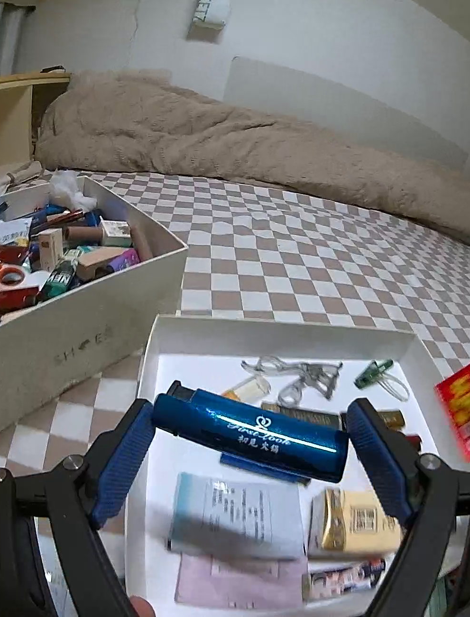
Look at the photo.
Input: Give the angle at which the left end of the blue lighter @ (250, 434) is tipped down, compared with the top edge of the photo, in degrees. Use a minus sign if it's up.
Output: -17
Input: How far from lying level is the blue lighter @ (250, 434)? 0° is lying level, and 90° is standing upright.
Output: 6°
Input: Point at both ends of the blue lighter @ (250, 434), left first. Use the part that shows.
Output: (155, 400) and (347, 460)
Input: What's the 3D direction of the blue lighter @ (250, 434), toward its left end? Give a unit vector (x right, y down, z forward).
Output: (-0.94, -0.25, 0.23)
